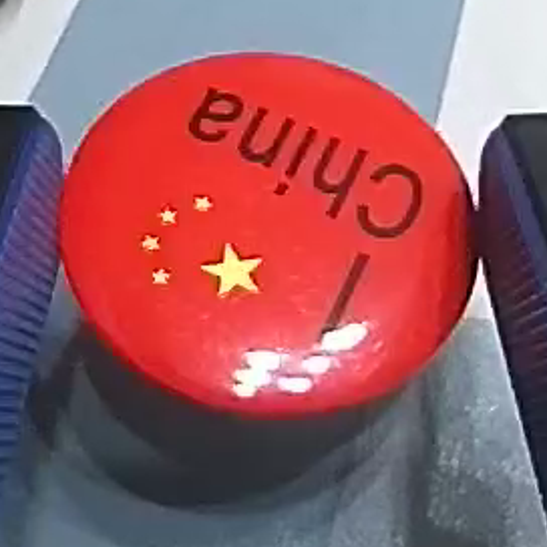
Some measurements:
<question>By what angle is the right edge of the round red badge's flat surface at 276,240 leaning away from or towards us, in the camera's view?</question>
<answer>5° away.</answer>
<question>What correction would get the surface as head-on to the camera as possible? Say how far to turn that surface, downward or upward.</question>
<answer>Turn it 27° down.</answer>
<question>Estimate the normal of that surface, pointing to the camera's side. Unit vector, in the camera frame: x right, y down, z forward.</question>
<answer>(0.08, -0.42, -0.90)</answer>
